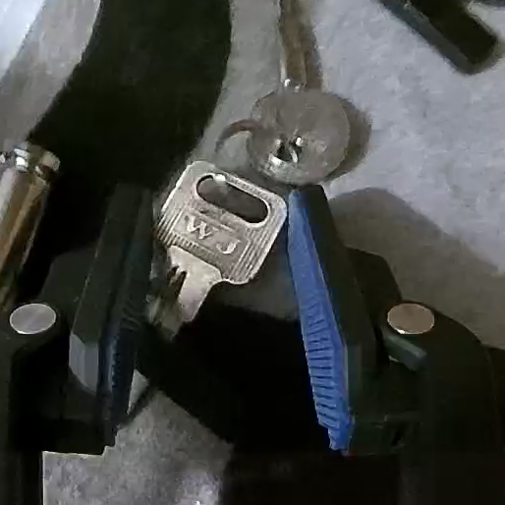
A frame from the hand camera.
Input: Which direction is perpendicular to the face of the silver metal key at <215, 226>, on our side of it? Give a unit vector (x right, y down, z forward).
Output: x=0.04, y=-0.27, z=-0.96
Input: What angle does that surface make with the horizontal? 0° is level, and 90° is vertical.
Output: 1 degree
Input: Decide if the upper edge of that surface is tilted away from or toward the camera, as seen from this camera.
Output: Away
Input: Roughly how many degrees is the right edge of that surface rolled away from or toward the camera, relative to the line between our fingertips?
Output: Toward by 1 degree
